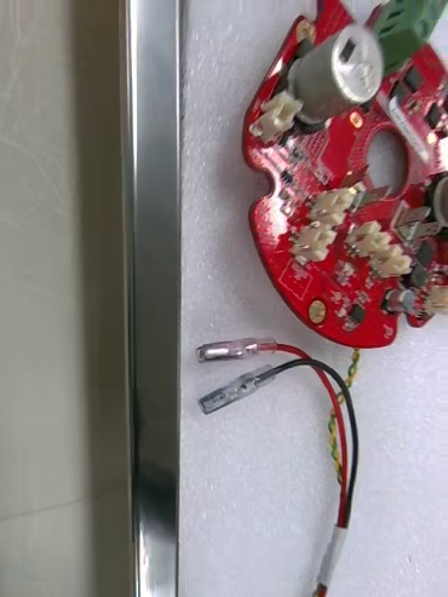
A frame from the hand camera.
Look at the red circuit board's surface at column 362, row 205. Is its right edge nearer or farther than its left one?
Farther

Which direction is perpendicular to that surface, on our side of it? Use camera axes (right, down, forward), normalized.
[0.54, -0.03, -0.84]

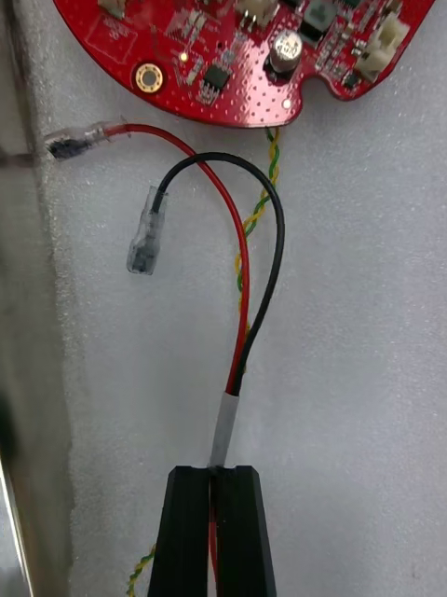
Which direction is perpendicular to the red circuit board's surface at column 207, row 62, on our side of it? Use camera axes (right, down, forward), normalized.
[-0.01, 0.18, -0.98]

